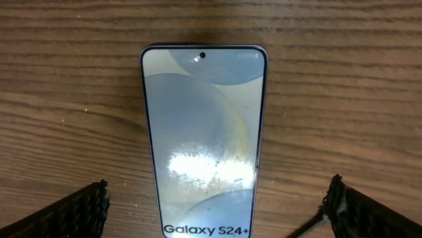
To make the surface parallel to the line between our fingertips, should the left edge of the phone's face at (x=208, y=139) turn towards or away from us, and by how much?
Turn it towards us by 2 degrees.
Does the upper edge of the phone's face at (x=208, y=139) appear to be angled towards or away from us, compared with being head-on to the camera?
Towards.
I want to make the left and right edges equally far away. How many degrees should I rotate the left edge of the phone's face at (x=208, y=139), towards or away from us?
Turn it towards us by 3 degrees.
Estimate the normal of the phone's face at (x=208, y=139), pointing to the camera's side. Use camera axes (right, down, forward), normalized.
[-0.04, 0.37, -0.93]
